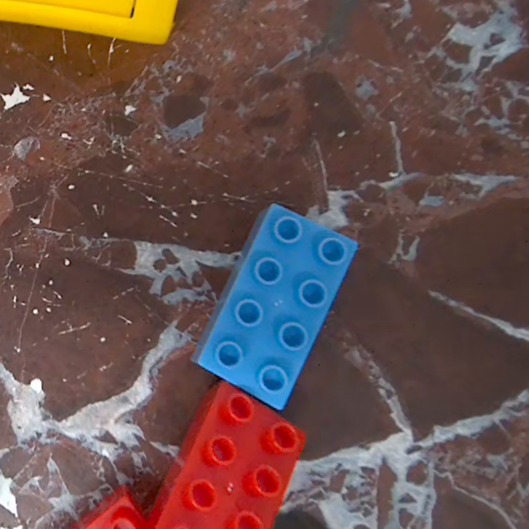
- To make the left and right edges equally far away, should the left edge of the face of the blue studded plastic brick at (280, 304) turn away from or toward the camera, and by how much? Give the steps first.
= Normal (right, down, forward): x=0.26, y=-0.08, z=-0.96
Result: Turn it away from the camera by 16°
